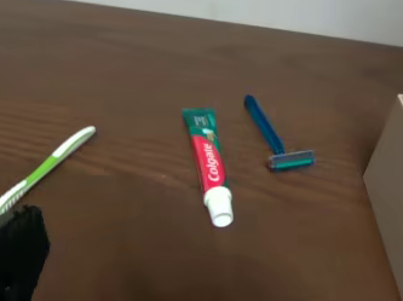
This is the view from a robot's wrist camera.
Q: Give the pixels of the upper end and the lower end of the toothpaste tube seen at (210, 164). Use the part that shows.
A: (197, 106) and (224, 226)
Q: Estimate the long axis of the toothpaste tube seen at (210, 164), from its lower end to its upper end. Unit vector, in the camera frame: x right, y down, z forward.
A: x=-0.14, y=-0.66, z=0.74
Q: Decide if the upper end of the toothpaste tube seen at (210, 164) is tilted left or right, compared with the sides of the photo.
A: left
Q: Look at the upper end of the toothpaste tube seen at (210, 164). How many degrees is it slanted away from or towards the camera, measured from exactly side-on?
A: 46° away from the camera
